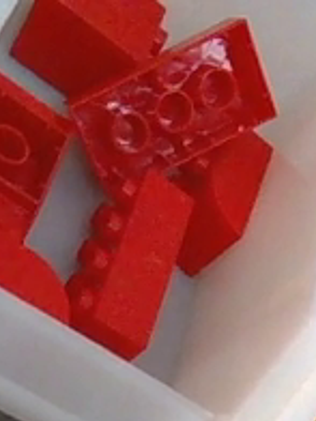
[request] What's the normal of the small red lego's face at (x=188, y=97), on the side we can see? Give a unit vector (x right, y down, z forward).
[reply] (0.18, 0.09, -0.98)
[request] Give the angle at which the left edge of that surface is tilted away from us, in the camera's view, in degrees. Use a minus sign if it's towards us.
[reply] -12
